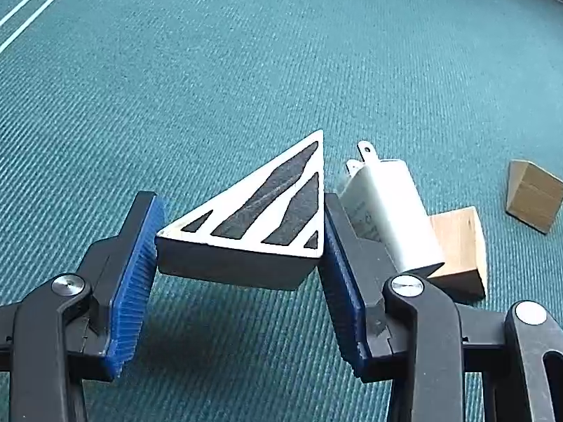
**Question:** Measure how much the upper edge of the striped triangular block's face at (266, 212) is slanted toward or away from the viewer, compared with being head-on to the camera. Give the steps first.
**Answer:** Normal (right, down, forward): [0.18, -0.49, -0.85]
Result: 30 degrees away from the viewer

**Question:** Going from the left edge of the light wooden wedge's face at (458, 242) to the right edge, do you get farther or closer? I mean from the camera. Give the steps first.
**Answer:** Normal (right, down, forward): [-0.46, -0.55, -0.70]
Result: closer

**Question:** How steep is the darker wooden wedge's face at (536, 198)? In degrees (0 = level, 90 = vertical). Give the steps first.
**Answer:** Normal (right, down, forward): [-0.13, 0.13, -0.98]
Up: [0.25, -0.50, -0.83]
Result: 44 degrees

